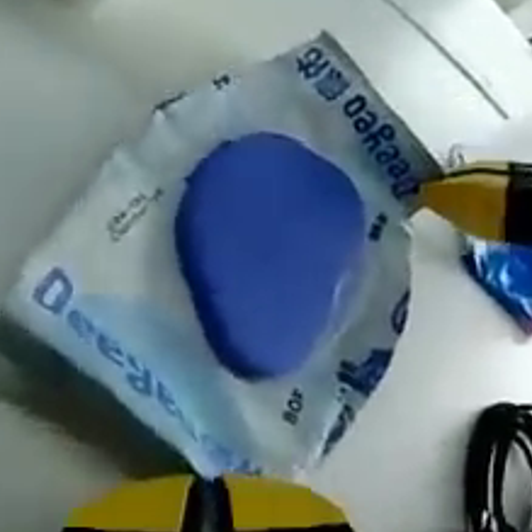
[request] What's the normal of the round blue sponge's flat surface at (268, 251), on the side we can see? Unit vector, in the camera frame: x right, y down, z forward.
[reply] (0.60, -0.35, -0.72)
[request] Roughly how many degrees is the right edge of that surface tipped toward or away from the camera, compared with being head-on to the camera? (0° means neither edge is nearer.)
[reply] Away from the camera by 41 degrees
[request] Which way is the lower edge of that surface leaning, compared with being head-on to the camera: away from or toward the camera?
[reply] Toward the camera
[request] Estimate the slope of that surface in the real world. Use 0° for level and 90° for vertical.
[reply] 1 degree
